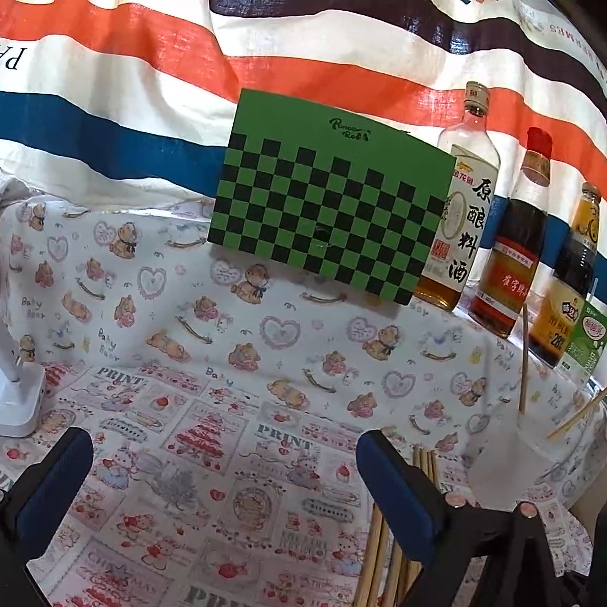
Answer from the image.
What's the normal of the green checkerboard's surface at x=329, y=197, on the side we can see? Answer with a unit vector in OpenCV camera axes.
[-0.03, 0.35, -0.94]
